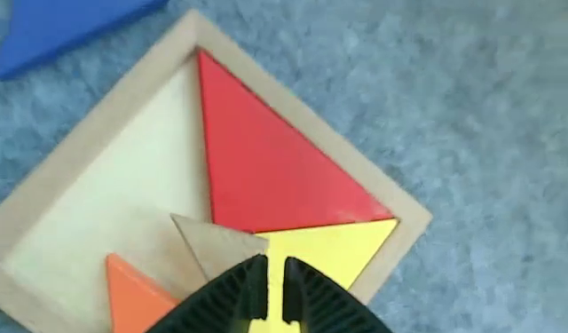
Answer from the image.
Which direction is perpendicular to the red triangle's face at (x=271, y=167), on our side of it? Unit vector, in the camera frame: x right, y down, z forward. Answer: [0.16, -0.15, -0.98]
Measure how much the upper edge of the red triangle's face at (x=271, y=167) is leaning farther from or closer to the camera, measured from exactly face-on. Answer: Farther by 9°.
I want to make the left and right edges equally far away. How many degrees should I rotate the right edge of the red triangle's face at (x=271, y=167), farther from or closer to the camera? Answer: Turn it closer to the camera by 8°.
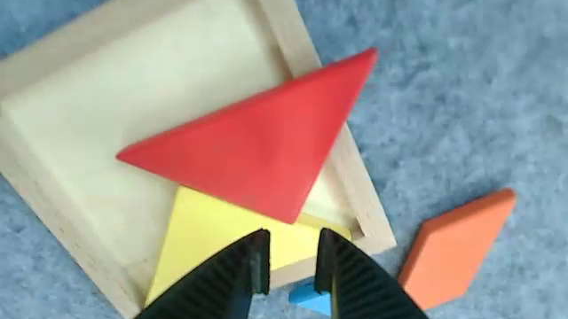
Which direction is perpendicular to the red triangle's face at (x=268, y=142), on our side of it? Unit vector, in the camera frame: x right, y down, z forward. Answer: [-0.03, 0.44, -0.90]
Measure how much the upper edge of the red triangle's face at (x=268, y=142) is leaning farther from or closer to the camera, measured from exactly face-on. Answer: Closer by 23°.
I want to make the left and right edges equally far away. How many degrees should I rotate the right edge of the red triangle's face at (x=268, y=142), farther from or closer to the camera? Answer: Turn it farther from the camera by 4°.
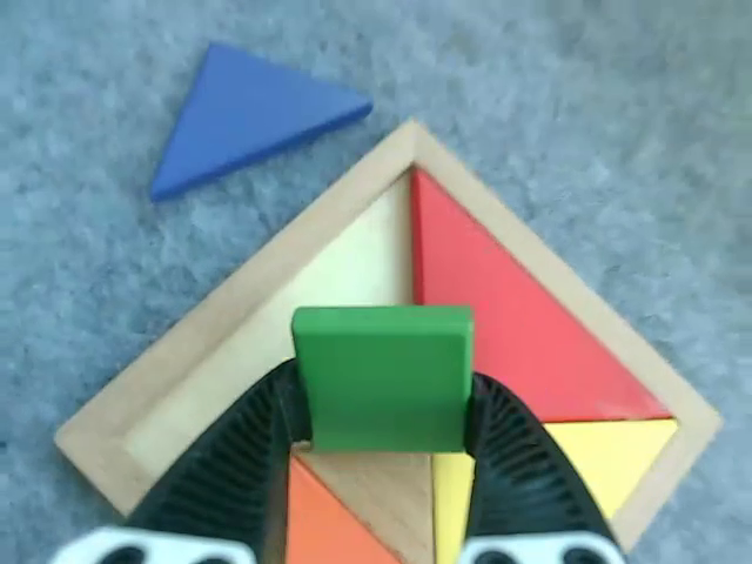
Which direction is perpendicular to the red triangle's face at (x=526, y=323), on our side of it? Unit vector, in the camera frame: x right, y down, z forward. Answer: [0.15, -0.21, -0.97]
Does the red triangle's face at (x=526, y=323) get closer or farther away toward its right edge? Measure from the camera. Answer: Farther away.
